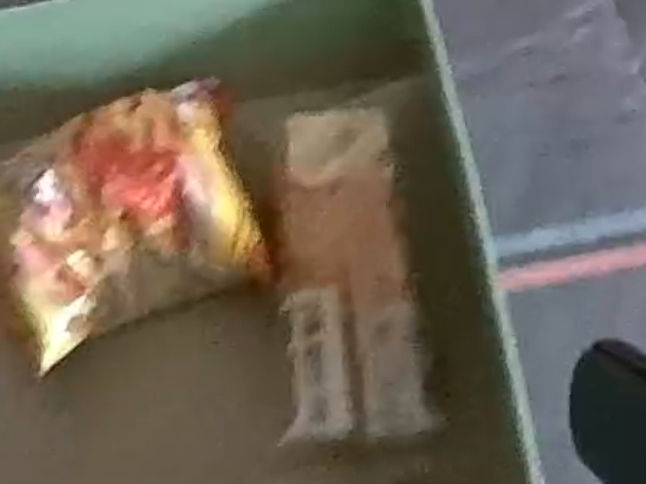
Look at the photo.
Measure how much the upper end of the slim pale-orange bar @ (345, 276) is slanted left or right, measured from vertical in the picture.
left by 8 deg

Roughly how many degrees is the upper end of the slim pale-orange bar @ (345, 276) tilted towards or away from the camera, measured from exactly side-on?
away from the camera by 34 deg

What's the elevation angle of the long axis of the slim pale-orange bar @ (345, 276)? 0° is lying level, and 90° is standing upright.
1 deg

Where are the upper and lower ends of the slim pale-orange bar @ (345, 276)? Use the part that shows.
(321, 105) and (367, 447)

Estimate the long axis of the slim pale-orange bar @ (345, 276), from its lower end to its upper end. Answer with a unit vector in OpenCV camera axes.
[-0.10, -0.81, 0.57]

